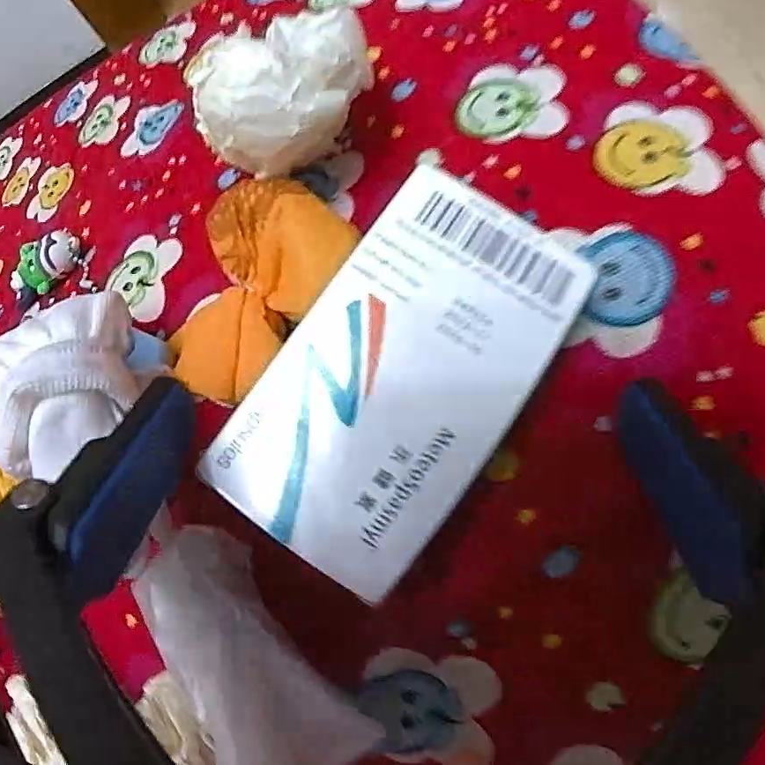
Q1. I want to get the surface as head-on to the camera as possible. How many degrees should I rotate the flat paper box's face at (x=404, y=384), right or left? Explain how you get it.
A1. Normal (right, down, forward): x=-0.07, y=-0.08, z=-0.99
Result: Turn it 2 degrees right.

